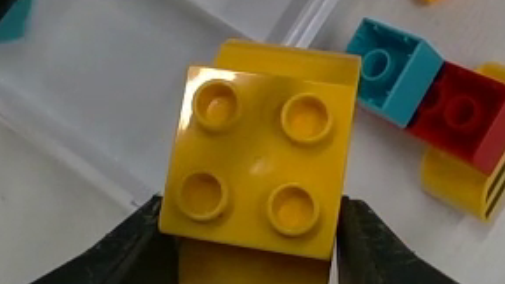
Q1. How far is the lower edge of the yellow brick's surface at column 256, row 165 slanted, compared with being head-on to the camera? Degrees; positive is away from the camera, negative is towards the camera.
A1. -3

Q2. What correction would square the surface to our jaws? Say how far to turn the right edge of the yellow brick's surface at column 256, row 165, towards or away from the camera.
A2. Turn it 4° away from the camera

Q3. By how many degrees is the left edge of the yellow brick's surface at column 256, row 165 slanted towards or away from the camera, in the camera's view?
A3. 6° away

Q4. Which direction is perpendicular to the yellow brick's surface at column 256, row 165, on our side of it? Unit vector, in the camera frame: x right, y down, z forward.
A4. [-0.12, -0.08, -0.99]

